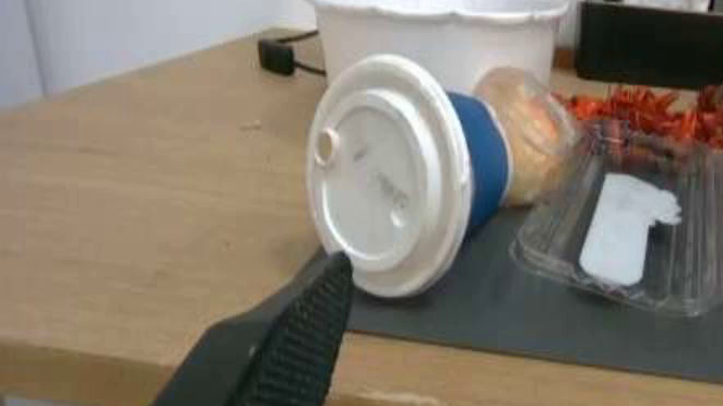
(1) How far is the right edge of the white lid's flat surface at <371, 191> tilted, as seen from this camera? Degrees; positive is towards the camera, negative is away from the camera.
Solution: 34
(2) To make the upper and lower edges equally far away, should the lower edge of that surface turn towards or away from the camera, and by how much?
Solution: Turn it 4 deg towards the camera
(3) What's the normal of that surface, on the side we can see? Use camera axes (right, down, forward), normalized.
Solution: (-0.57, 0.08, -0.82)
